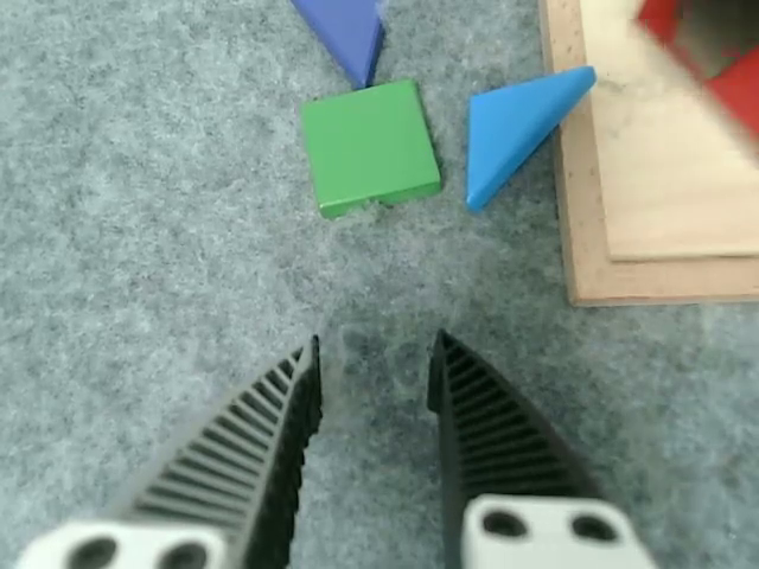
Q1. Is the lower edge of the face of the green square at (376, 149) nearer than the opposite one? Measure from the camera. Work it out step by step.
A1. Normal (right, down, forward): [-0.10, -0.23, -0.97]
Result: Yes

